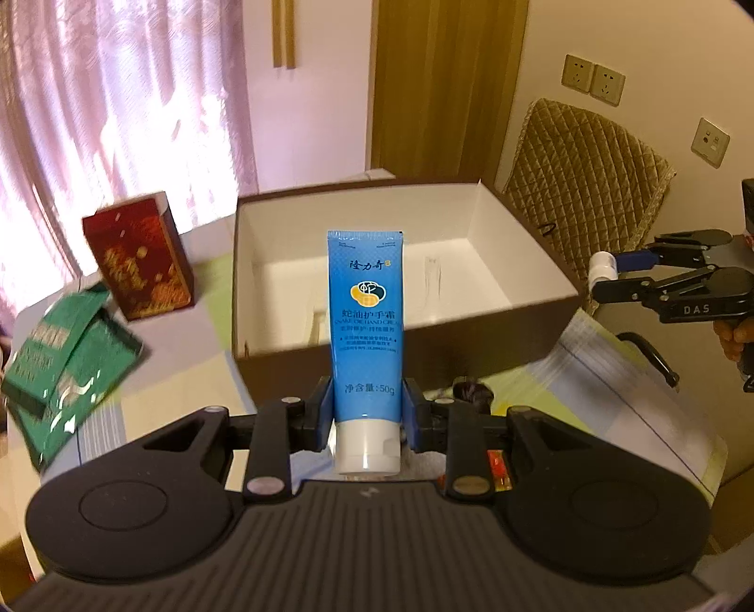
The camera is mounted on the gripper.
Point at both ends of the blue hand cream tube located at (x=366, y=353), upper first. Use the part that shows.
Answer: (x=363, y=229) and (x=370, y=475)
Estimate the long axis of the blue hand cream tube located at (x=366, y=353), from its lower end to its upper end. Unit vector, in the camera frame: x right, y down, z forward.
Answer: (-0.03, -0.98, 0.21)
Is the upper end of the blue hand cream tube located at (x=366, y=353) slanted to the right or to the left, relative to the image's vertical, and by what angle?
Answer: Left by 1°
